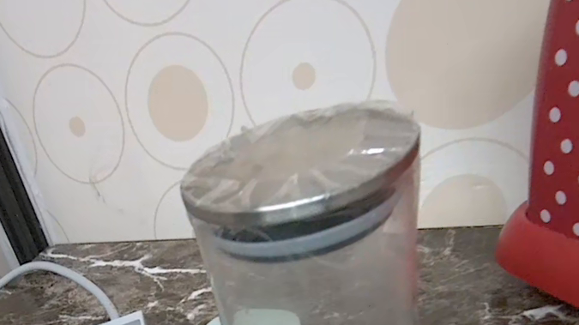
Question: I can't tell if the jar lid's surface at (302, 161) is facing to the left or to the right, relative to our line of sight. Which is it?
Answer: Left

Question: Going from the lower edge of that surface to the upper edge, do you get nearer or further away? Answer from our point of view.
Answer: Further away

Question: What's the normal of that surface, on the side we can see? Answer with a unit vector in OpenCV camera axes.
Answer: [-0.18, -0.91, -0.36]

